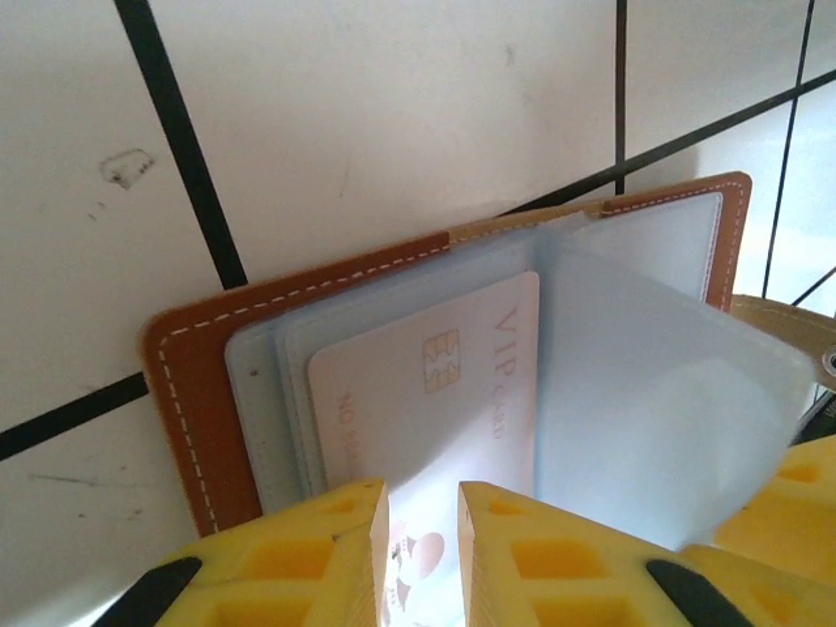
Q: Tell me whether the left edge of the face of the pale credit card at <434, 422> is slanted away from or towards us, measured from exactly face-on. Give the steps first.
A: Normal (right, down, forward): (0.54, 0.30, -0.79)
Result: towards
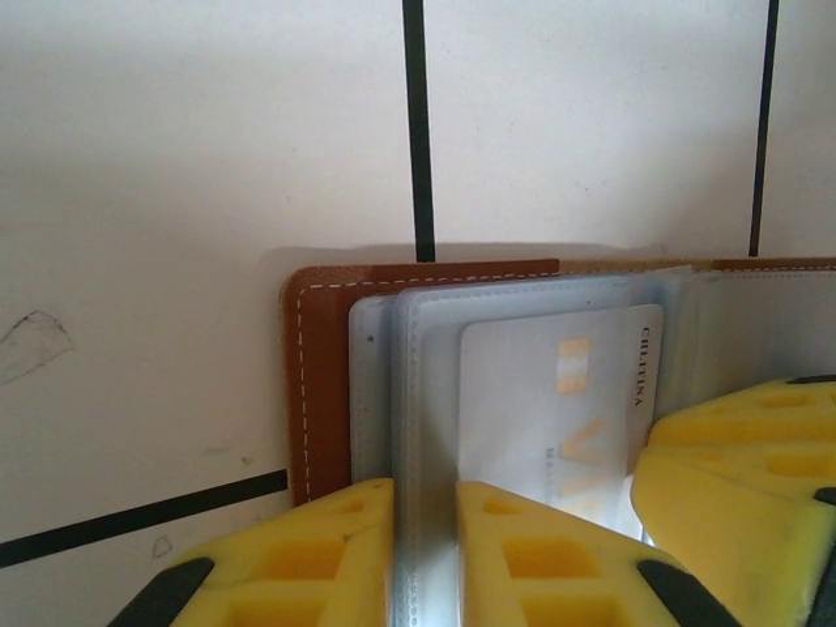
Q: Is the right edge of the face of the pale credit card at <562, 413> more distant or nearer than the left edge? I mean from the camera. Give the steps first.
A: Normal (right, down, forward): (0.48, 0.13, -0.87)
Result: more distant
